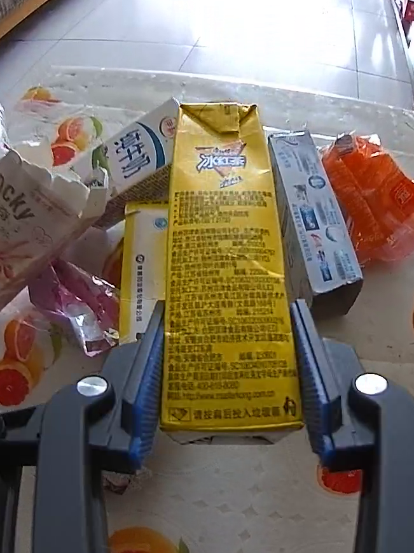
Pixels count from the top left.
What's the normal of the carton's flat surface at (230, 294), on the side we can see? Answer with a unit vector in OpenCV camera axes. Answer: x=-0.04, y=-0.48, z=-0.88
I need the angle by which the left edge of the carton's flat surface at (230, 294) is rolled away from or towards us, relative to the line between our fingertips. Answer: 0 degrees.
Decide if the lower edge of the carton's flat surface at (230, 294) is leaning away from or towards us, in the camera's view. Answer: Towards.
